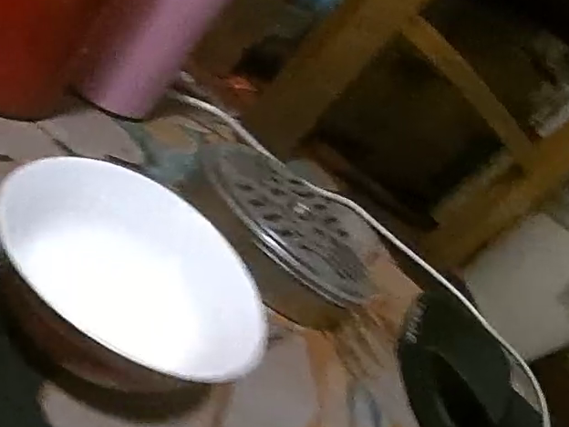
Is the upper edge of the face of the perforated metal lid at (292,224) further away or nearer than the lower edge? further away
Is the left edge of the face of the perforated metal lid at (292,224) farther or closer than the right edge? closer
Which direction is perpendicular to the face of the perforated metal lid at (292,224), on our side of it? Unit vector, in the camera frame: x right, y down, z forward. x=0.65, y=-0.68, z=-0.35
